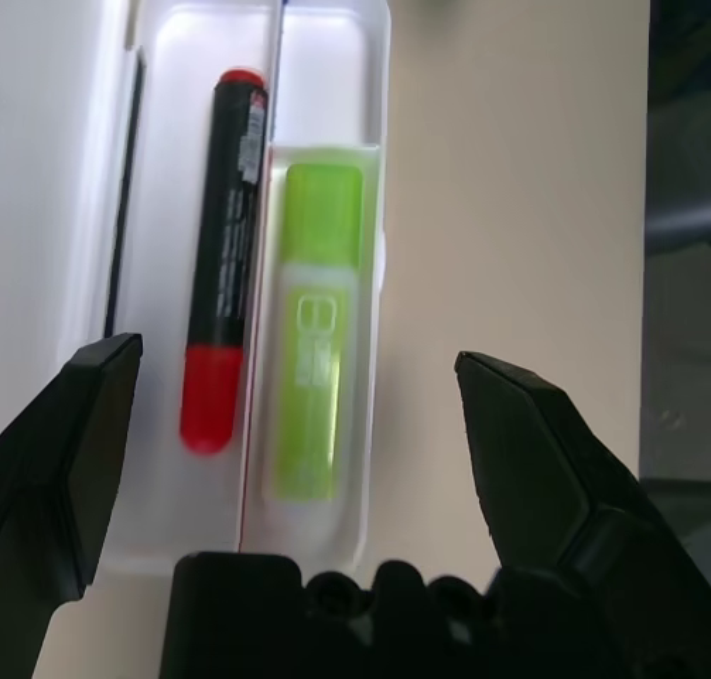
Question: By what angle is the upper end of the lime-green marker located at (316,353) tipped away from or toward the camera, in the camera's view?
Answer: away from the camera by 7 degrees

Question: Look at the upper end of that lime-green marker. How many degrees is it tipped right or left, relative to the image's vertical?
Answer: right by 5 degrees

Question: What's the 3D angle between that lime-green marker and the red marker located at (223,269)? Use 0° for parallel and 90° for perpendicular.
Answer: 1 degree

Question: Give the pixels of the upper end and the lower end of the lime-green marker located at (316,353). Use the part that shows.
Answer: (332,164) and (300,543)

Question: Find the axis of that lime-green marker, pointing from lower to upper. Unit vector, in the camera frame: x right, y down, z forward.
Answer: [0.08, -0.99, 0.14]

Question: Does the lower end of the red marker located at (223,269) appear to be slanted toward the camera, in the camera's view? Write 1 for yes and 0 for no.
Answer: 1

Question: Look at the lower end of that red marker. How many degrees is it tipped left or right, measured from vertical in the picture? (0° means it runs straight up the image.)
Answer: left by 7 degrees

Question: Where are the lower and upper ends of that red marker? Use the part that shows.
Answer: (200,454) and (248,70)

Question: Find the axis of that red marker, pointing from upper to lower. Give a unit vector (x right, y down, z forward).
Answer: [-0.09, 0.98, -0.15]

